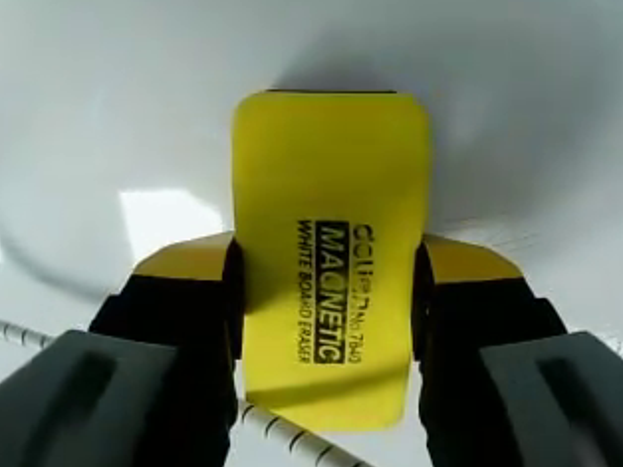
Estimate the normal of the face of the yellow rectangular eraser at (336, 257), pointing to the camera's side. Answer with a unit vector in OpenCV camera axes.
x=-0.05, y=0.31, z=-0.95

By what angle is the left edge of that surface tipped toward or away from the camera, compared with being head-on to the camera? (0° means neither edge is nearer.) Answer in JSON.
{"direction": "none", "degrees": 0}

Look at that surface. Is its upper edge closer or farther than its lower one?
Closer.

